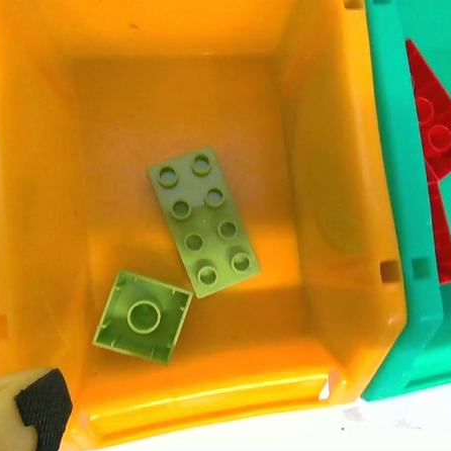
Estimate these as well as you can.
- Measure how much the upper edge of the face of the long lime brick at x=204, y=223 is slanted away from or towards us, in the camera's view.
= 7 deg away from us
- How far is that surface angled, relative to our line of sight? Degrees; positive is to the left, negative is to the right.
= 0
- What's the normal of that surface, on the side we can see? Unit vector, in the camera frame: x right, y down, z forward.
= [0.06, -0.11, -0.99]
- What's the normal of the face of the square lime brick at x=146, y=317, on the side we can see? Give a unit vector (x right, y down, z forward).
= [0.00, -0.10, -1.00]
